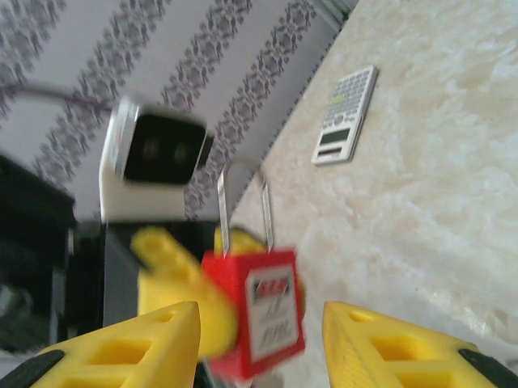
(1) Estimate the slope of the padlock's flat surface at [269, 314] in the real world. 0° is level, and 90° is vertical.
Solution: 82°.
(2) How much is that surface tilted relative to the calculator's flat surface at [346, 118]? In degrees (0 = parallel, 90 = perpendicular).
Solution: 82°.
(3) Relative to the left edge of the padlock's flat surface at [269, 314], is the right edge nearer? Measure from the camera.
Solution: No.
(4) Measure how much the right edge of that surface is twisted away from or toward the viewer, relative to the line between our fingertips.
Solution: 45° away.
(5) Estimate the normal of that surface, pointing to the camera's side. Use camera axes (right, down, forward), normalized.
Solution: x=0.71, y=-0.15, z=-0.69
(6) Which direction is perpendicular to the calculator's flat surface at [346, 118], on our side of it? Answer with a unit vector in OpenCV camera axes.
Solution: x=-0.76, y=-0.41, z=-0.50
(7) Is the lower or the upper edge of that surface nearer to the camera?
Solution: Lower.
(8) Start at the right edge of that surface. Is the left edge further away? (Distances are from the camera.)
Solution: Yes.
